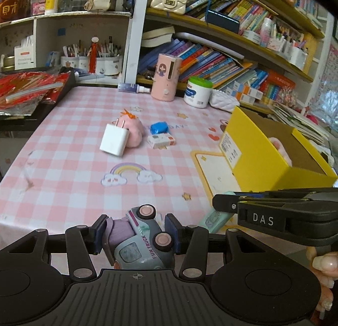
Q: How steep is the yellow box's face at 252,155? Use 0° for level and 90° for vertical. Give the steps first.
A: Normal (right, down, forward): [-0.96, -0.11, -0.25]
Up: [0.24, -0.76, -0.61]
Result: 90 deg.
